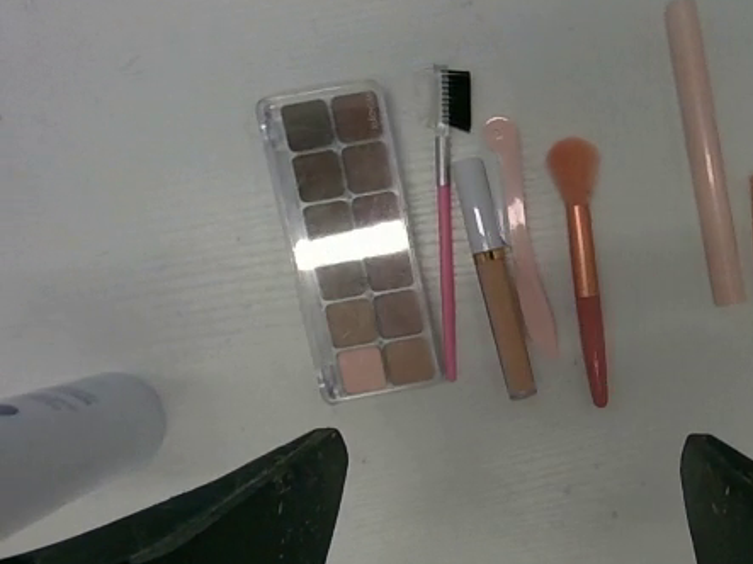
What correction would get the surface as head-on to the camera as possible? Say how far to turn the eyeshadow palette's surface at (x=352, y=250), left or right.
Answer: Turn it 13 degrees right.
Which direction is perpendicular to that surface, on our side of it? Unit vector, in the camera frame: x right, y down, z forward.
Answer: (-0.20, 0.03, -0.98)
